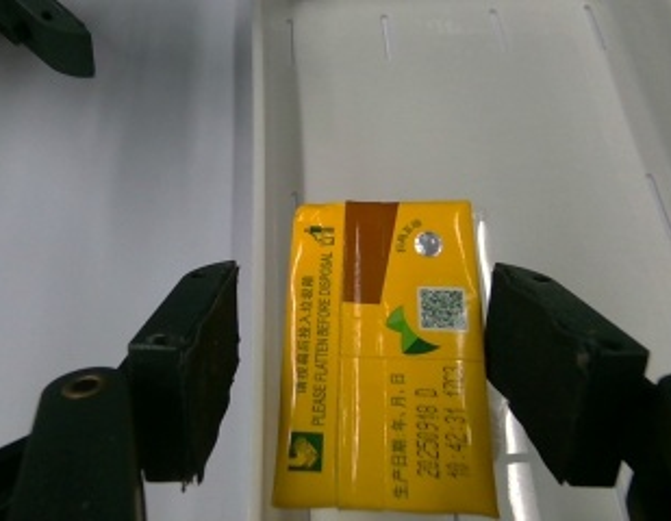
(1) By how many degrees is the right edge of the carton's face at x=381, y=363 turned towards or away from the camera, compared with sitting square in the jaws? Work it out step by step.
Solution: Normal (right, down, forward): x=0.00, y=-0.41, z=-0.91
Line between the fingertips: x=1.00, y=0.01, z=0.05
Result: towards by 3 deg
